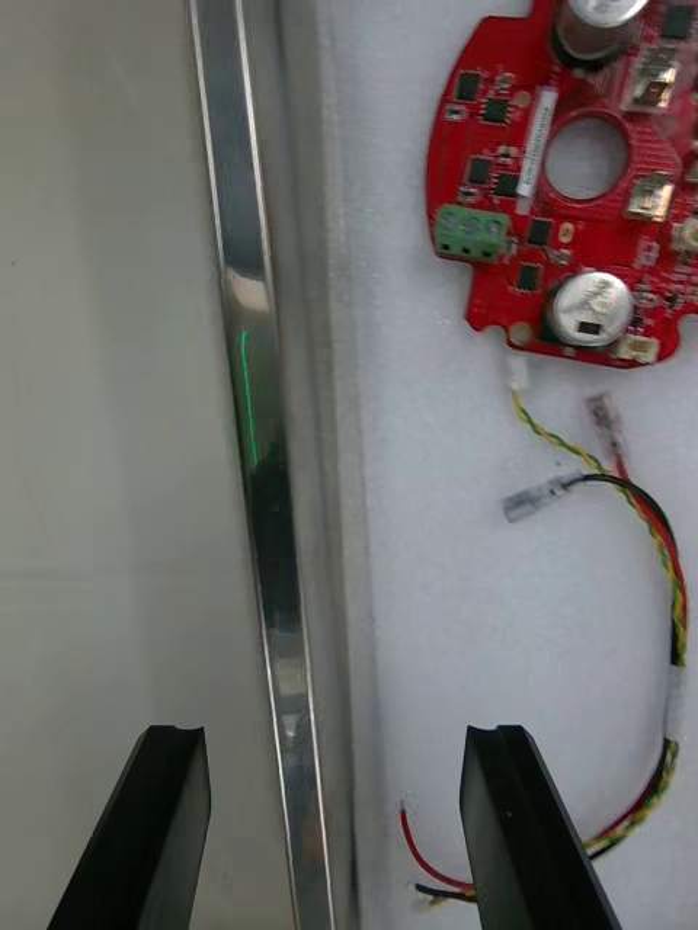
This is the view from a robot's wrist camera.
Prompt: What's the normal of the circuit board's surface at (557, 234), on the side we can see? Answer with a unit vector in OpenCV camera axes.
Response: x=-0.19, y=0.21, z=-0.96

